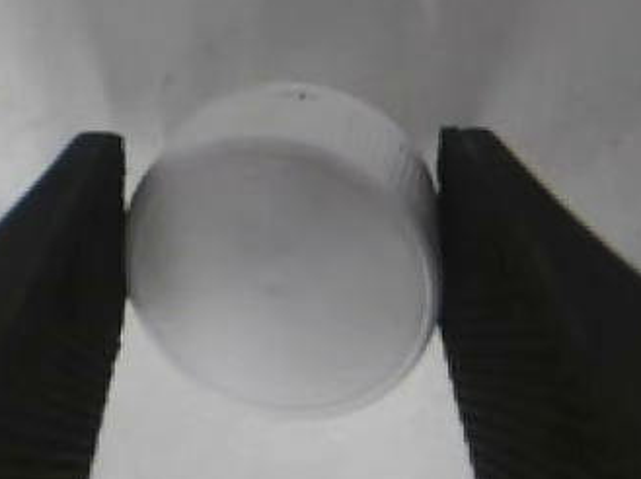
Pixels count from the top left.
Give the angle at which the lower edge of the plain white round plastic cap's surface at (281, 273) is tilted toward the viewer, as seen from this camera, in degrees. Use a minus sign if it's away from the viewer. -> -29
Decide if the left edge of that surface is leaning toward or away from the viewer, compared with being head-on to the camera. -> Away.
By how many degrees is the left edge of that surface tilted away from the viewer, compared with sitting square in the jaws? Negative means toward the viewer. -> 12
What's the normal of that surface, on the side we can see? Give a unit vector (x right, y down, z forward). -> (-0.15, 0.45, -0.88)
